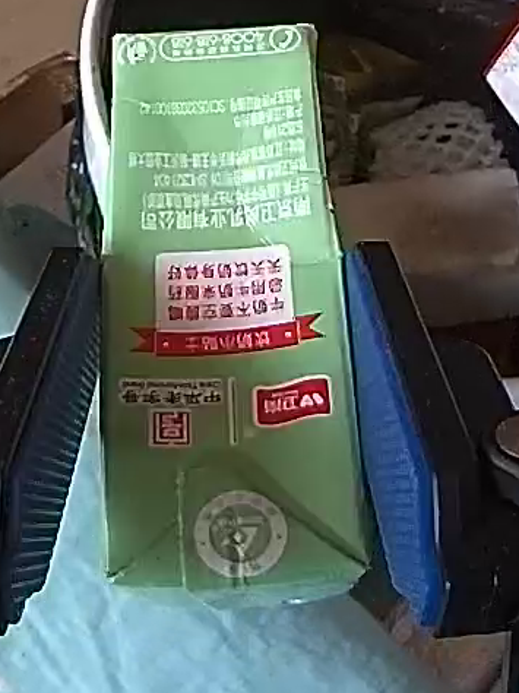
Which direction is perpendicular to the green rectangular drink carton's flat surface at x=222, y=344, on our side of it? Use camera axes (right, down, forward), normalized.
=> (-0.05, -0.27, -0.96)
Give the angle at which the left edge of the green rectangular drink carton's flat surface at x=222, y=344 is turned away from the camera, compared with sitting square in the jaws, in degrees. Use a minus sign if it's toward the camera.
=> 7
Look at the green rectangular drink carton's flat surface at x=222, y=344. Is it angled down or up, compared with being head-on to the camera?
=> Up
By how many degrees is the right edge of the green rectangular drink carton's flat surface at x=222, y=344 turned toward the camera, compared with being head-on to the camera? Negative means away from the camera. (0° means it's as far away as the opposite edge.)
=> 5
